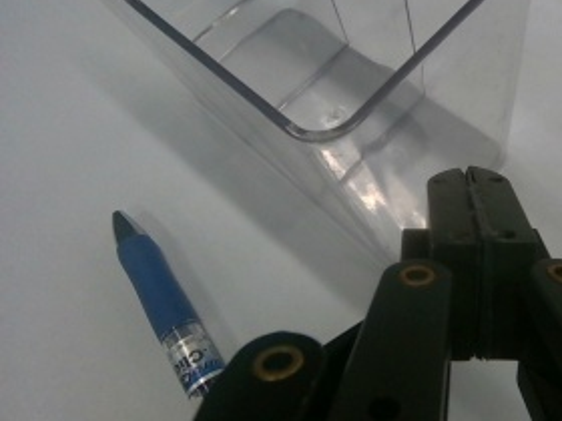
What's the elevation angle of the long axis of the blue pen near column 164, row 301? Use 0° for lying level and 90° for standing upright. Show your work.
Ends: upper column 115, row 212; lower column 212, row 388
Axis, lower to upper (right, down, forward): (-0.51, -0.70, 0.51)
Up: (-0.38, -0.37, -0.85)
Result: 1°
